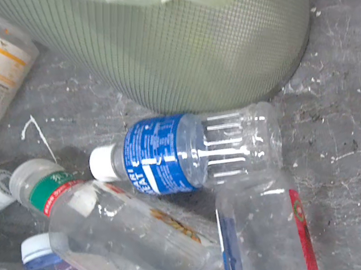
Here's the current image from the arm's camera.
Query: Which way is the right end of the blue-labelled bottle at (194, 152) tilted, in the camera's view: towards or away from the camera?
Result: Towards
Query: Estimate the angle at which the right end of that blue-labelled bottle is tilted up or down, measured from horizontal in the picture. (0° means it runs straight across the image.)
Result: Up by 10 deg
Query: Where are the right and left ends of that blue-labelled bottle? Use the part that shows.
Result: (280, 138) and (90, 169)
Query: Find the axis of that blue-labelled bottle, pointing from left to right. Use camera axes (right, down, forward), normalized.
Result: (0.90, -0.16, -0.40)
